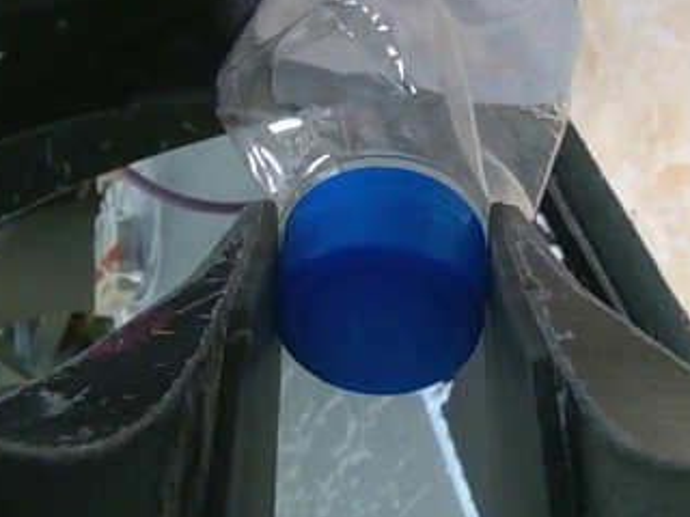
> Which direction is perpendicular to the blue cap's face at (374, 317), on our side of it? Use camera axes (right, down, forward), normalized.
(-0.08, 0.50, -0.86)
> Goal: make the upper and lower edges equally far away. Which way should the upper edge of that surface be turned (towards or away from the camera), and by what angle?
turn it away from the camera by 33 degrees
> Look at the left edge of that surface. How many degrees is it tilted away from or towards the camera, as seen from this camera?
away from the camera by 4 degrees
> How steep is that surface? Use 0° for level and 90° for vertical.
62 degrees
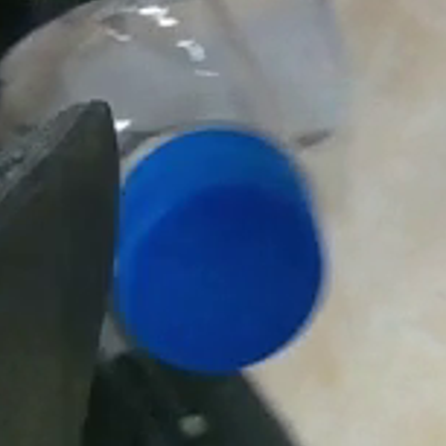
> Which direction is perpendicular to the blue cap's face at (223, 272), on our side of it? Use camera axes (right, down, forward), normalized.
(0.11, 0.36, -0.92)
